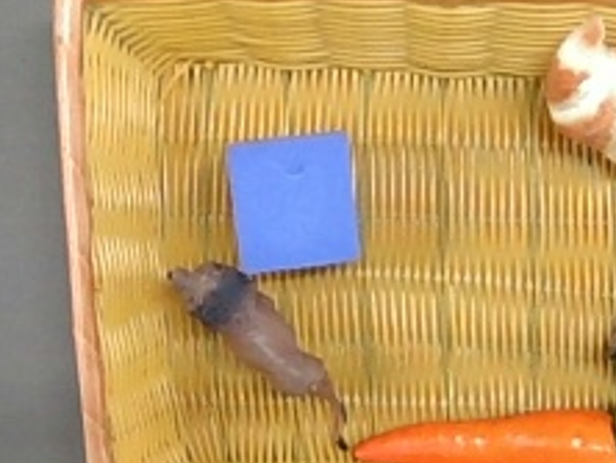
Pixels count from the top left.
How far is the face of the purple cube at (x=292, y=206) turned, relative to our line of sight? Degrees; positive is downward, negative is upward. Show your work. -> Normal (right, down, forward): (0.06, 0.06, -1.00)
Result: 2
